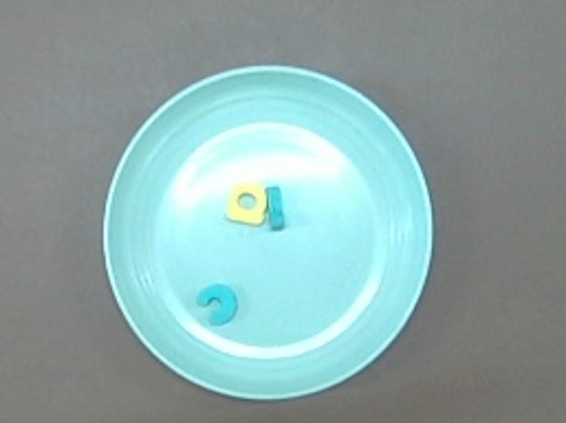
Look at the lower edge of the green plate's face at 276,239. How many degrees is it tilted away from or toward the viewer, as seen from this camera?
0°.
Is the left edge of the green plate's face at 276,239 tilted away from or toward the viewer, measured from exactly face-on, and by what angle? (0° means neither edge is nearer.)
Toward the viewer by 3°.
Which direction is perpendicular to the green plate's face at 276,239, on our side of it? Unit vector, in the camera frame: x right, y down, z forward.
[0.06, -0.04, -1.00]
